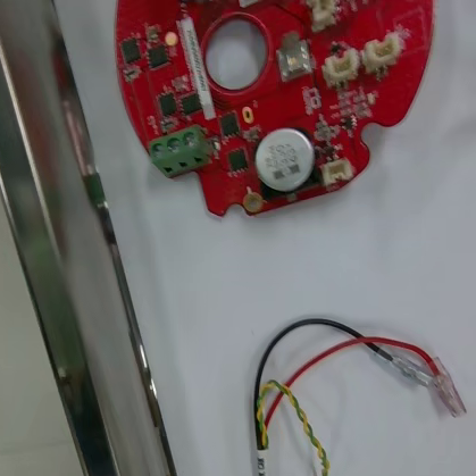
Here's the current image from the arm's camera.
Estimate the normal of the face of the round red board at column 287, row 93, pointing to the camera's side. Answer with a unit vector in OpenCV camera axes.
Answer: (-0.14, 0.06, -0.99)
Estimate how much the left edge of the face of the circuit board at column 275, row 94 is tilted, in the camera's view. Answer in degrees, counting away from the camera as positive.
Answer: 5
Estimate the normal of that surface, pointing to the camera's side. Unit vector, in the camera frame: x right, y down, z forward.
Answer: (-0.15, 0.06, -0.99)
